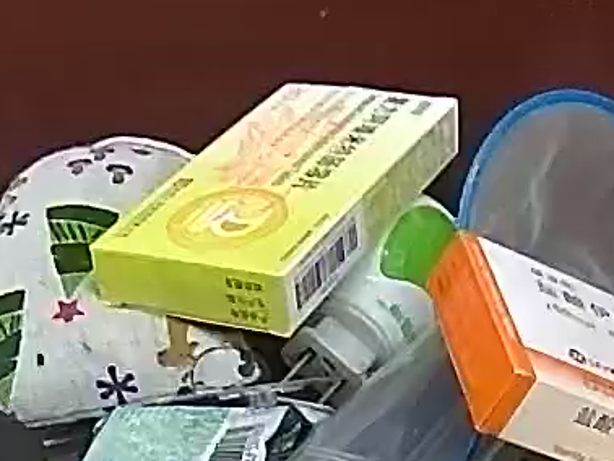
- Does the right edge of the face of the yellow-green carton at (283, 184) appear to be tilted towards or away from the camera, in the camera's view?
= Towards.
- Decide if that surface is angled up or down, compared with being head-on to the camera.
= Up.
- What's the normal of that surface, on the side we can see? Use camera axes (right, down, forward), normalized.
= [-0.14, -0.86, -0.49]
